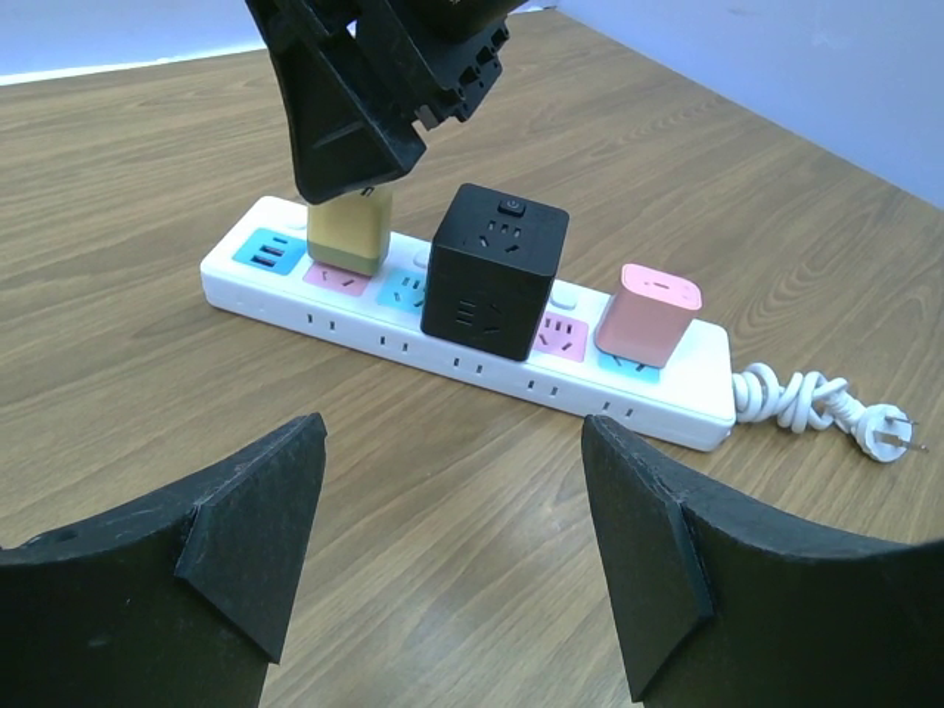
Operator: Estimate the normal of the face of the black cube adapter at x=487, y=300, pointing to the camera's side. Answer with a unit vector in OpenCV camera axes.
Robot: x=-0.22, y=0.69, z=-0.69
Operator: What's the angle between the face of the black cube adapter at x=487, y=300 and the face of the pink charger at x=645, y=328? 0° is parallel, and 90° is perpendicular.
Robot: 3 degrees.
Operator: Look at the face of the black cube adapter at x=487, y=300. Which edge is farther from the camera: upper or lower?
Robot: The lower edge.
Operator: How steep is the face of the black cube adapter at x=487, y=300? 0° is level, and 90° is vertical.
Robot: 89 degrees.
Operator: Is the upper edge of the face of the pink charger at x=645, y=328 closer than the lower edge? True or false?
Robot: True.
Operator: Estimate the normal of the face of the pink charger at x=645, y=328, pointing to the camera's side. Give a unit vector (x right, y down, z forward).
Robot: x=-0.24, y=0.66, z=-0.72
